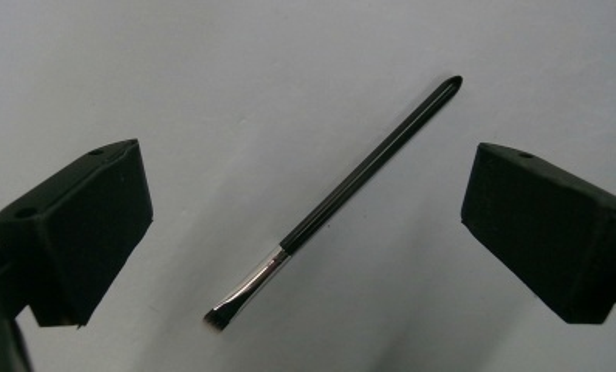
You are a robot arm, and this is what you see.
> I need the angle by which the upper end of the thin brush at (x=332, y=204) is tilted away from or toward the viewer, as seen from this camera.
Away from the viewer by 1 deg.
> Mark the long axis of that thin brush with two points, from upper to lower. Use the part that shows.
(x=459, y=75) and (x=210, y=326)
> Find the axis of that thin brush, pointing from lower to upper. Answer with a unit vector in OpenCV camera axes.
x=0.70, y=-0.71, z=0.01
